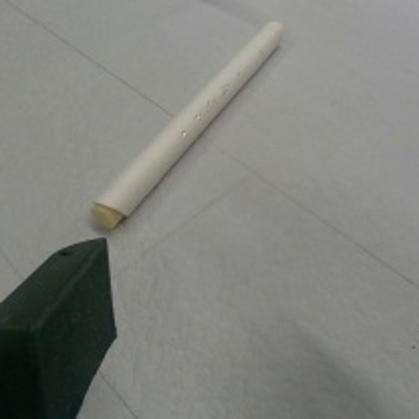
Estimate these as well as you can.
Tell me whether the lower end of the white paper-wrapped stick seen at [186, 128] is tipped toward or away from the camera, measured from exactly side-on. Toward.
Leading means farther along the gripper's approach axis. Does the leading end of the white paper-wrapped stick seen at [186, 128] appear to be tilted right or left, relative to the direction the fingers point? Right.
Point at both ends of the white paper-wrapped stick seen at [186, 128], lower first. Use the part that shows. [97, 226] and [281, 24]
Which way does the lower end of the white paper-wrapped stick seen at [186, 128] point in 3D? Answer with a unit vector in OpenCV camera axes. x=-0.50, y=0.68, z=-0.54
